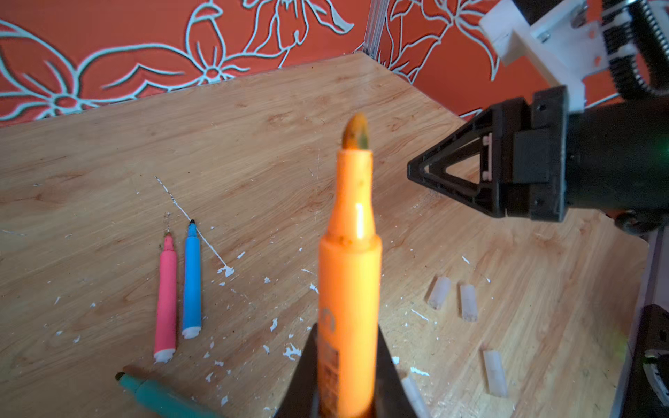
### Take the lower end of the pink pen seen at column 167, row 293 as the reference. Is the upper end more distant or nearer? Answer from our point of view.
More distant

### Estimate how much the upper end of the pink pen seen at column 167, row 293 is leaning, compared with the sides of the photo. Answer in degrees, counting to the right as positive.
2

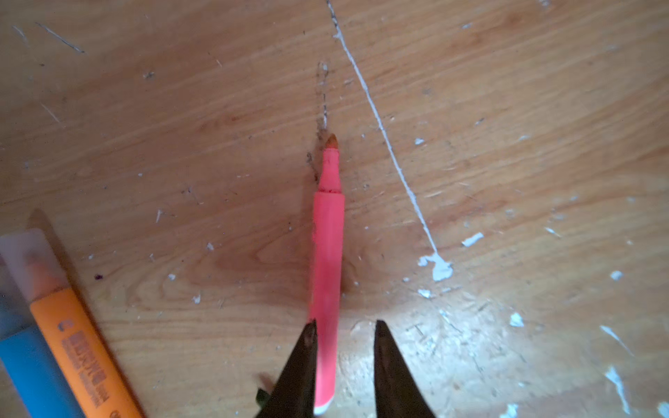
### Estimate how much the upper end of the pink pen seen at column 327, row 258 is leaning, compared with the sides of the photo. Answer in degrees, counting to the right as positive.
1

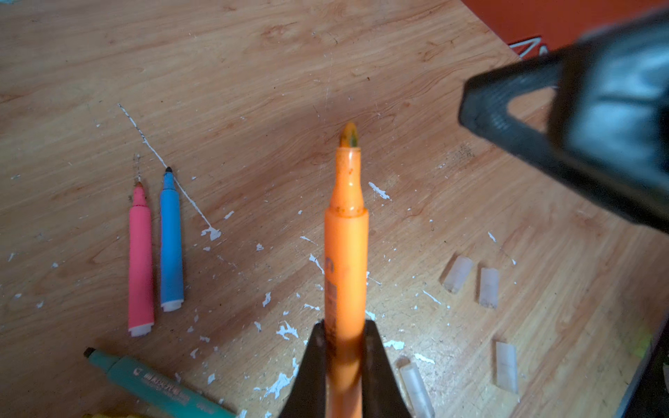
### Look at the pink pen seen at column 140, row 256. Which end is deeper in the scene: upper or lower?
Upper

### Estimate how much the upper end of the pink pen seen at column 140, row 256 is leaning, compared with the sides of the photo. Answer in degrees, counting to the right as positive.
0

